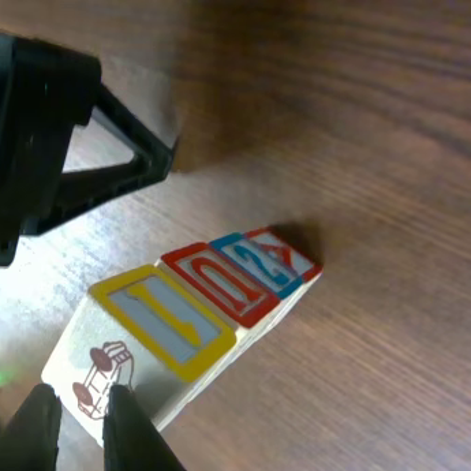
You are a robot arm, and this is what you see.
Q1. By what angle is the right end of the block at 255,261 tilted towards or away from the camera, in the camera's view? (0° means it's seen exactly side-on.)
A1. Towards by 4°.

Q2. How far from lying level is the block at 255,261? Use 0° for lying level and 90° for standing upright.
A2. 5°.

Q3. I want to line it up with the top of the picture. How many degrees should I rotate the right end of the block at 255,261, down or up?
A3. Turn it up by 37°.

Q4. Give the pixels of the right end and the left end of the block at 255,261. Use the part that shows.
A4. 294,290 and 218,233

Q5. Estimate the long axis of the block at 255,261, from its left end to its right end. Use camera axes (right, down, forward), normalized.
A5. (0.78, 0.61, -0.14)

